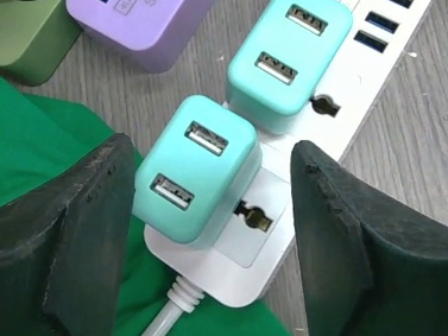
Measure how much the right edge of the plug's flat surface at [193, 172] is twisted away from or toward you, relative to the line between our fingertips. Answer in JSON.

{"direction": "toward", "degrees": 7}

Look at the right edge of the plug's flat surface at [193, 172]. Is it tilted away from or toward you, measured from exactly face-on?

Toward.

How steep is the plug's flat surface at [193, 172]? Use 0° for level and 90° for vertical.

5 degrees.

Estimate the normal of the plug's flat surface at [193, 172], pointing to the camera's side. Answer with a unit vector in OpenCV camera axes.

x=-0.11, y=-0.04, z=-0.99

